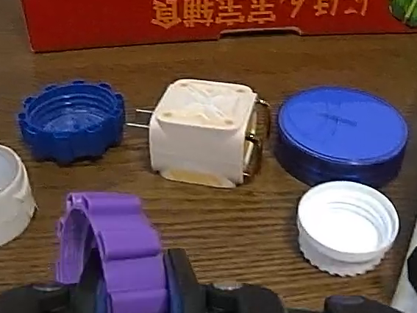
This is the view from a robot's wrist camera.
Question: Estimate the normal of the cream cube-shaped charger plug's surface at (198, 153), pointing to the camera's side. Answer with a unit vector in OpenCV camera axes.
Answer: (-0.20, 0.58, -0.79)

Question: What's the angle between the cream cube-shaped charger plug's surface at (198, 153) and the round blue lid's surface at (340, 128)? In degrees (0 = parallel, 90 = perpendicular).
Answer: 88°

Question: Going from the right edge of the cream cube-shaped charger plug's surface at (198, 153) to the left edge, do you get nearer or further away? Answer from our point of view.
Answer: further away

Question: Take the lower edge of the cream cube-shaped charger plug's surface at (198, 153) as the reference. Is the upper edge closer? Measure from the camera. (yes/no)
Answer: yes

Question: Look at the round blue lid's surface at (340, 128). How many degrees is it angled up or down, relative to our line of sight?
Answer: 55° up

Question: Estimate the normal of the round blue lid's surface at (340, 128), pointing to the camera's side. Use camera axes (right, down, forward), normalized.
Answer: (0.01, -0.78, -0.62)

